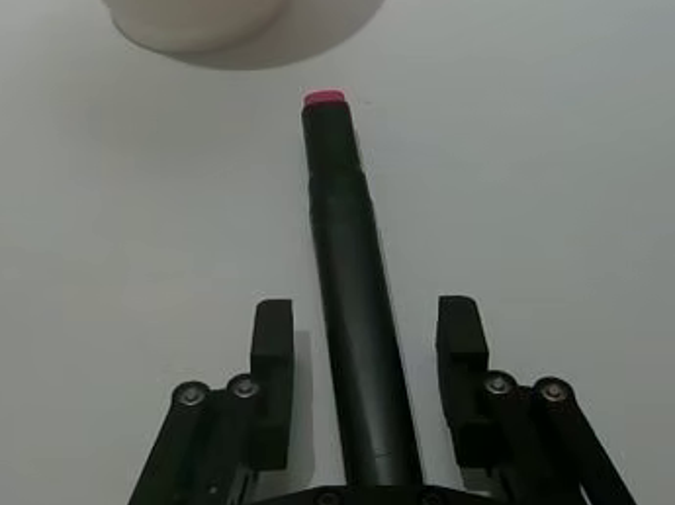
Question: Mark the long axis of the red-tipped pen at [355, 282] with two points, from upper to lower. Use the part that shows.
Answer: [324, 90] and [387, 489]

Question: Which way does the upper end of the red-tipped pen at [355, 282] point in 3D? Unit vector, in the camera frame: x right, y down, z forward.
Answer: x=-0.12, y=-0.85, z=0.51

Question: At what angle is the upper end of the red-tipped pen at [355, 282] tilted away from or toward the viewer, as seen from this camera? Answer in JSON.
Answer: {"direction": "away", "degrees": 30}

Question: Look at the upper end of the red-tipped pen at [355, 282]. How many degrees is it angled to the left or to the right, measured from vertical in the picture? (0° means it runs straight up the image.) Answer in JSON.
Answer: {"direction": "left", "degrees": 9}

